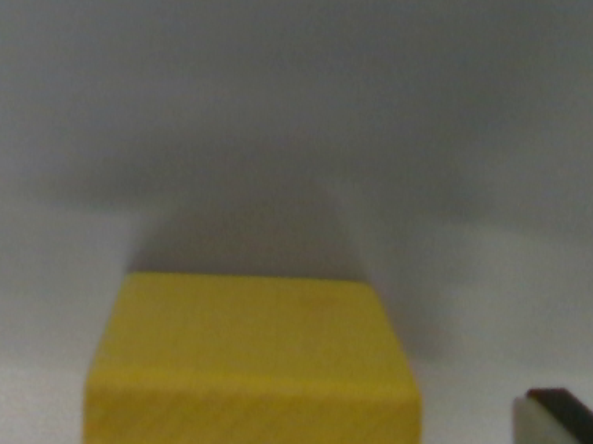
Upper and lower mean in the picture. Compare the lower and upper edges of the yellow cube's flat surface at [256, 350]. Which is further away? upper
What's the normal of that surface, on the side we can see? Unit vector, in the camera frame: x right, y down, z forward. [0.07, -0.96, -0.26]
